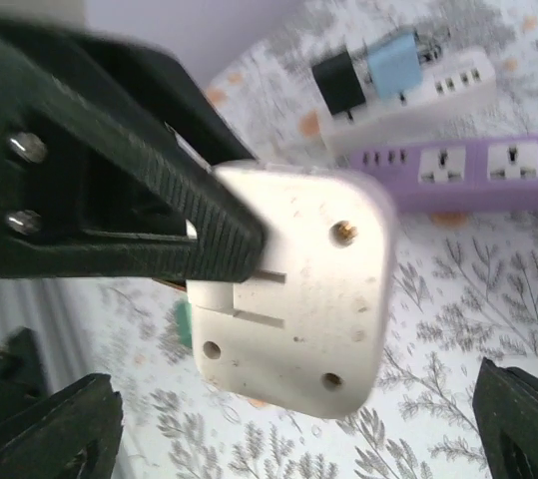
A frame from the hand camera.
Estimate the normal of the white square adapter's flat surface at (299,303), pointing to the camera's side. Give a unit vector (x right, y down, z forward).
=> x=-0.42, y=0.26, z=-0.87
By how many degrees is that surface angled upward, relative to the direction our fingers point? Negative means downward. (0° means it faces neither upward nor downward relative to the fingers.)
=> 9
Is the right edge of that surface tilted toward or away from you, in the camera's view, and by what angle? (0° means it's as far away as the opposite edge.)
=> 23° toward.
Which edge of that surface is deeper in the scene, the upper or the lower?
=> Lower.
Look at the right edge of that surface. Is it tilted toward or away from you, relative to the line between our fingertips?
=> Toward.
